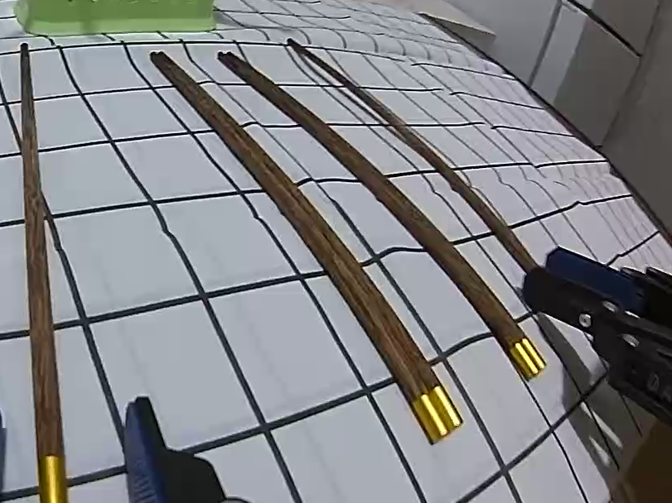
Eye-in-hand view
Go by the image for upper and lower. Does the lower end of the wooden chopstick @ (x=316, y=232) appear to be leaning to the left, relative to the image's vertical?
no
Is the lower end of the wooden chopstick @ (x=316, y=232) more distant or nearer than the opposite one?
nearer
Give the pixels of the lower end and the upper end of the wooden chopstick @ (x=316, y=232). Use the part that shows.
(x=448, y=434) and (x=153, y=52)
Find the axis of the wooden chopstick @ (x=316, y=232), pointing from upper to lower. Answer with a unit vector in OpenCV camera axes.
x=0.55, y=0.69, z=-0.46
